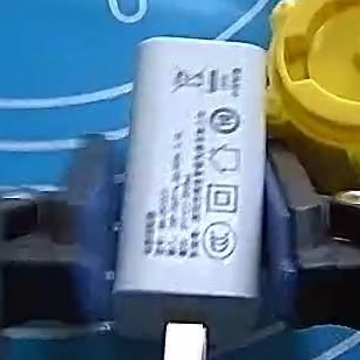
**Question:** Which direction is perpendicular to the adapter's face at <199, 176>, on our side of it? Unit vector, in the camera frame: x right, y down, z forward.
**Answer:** (0.02, -0.44, -0.90)

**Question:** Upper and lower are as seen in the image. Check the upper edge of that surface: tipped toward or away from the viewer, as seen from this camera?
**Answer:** Away from the viewer

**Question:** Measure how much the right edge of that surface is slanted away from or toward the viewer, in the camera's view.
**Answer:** 2° away from the viewer

